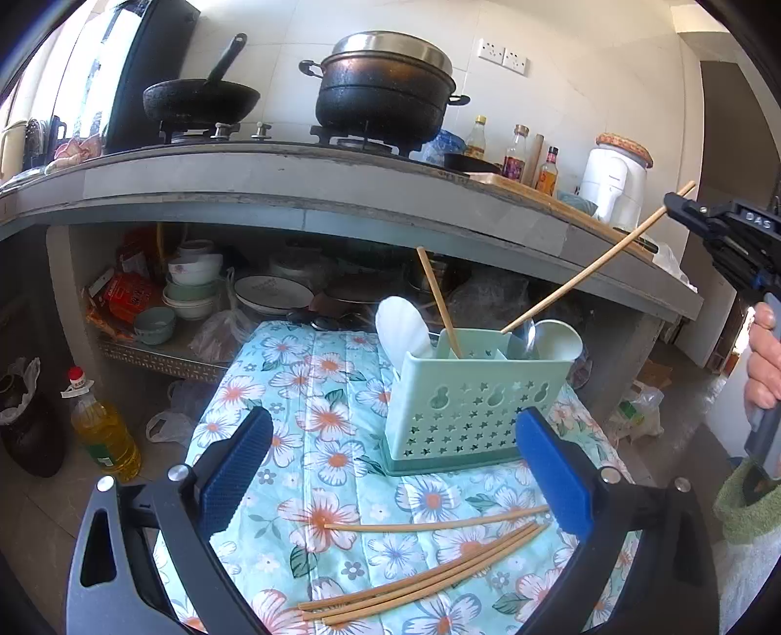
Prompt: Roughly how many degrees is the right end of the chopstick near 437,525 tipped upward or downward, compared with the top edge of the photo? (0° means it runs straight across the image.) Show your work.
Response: Ends: right 548,506; left 324,526
Result: 5 degrees up

